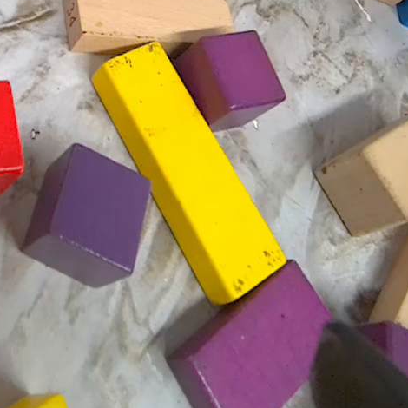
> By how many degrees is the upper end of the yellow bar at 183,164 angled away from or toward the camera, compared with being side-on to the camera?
toward by 1°
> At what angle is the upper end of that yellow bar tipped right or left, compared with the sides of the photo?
left by 28°
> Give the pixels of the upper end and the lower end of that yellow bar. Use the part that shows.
122,52 and 251,291
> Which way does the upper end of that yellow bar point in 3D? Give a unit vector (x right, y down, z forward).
[-0.48, -0.88, -0.08]
